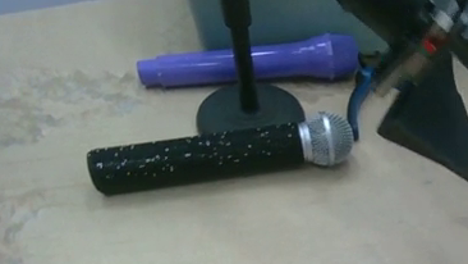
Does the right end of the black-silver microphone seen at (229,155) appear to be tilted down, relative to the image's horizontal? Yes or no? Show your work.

Ends: right (352,136); left (90,176)
Result: No.

